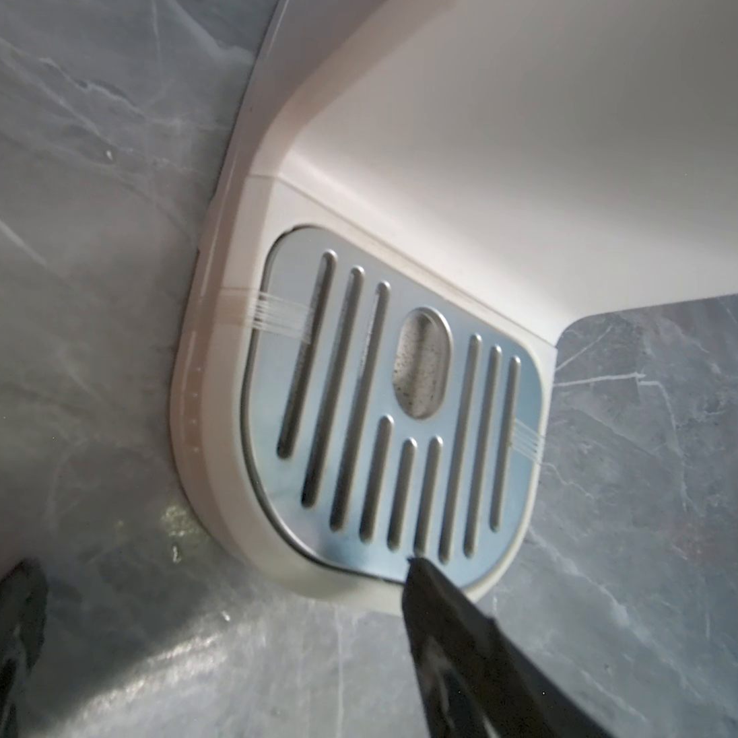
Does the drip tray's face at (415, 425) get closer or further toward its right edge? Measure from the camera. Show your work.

Normal (right, down, forward): (0.68, 0.00, -0.73)
Result: further

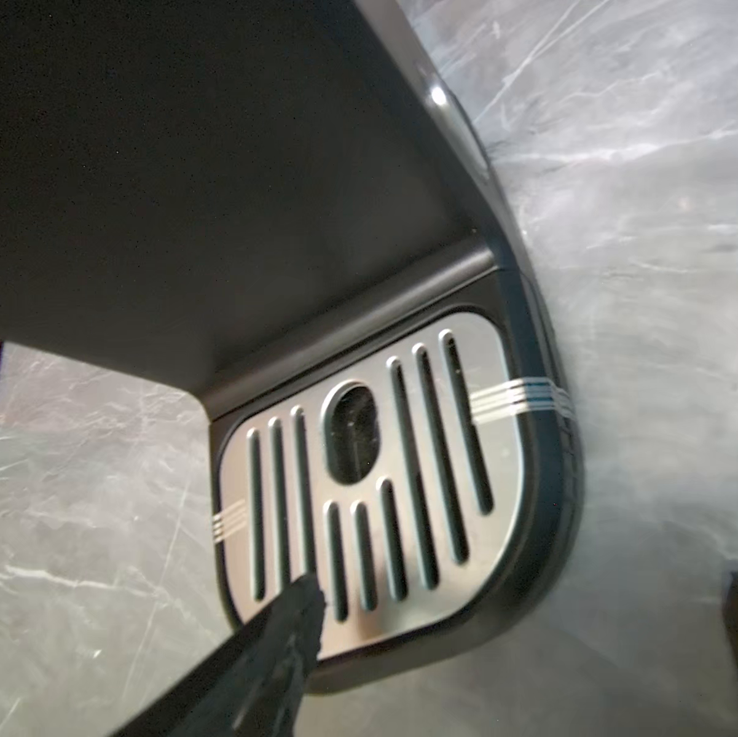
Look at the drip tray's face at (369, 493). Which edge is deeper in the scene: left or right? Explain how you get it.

Normal (right, down, forward): (-0.64, -0.27, -0.72)
Result: left

